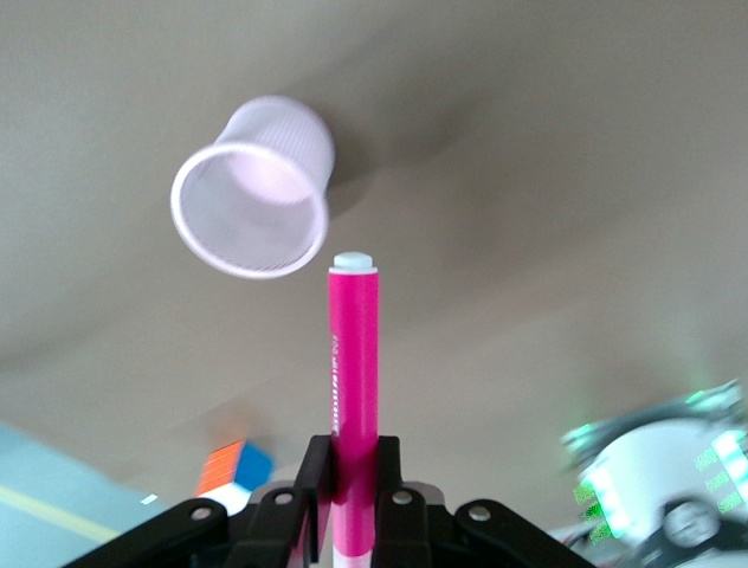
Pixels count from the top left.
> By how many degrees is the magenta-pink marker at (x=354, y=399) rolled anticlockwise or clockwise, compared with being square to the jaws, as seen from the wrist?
2 degrees clockwise
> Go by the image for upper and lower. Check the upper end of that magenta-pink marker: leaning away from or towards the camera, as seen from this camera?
towards the camera
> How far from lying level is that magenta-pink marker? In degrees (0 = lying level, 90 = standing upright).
27 degrees
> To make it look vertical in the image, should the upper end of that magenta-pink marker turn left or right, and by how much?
0 degrees
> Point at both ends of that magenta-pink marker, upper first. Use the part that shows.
(x=355, y=252) and (x=353, y=567)
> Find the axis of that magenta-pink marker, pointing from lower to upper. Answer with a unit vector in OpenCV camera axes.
(0.01, -0.98, -0.20)
